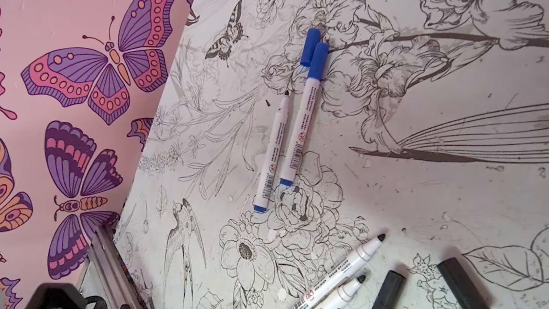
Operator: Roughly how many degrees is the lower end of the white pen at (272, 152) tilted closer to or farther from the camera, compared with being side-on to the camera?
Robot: closer to the camera by 6°
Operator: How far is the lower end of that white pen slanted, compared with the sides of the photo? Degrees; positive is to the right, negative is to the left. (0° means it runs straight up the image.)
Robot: -13
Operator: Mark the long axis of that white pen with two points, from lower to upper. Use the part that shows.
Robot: (258, 212) and (287, 90)
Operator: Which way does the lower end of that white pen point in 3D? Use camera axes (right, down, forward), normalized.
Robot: (-0.24, 0.97, -0.10)
